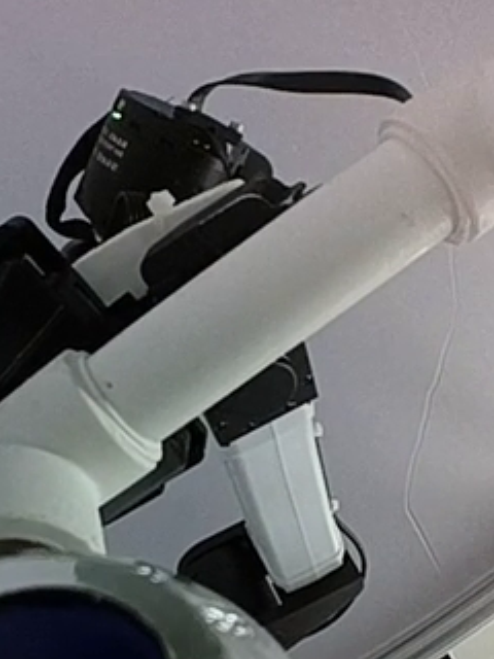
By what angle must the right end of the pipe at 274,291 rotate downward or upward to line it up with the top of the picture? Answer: Turn it 35° downward.
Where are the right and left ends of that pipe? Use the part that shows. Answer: 437,176 and 111,407
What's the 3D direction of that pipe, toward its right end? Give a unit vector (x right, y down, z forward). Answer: x=0.82, y=-0.58, z=-0.04
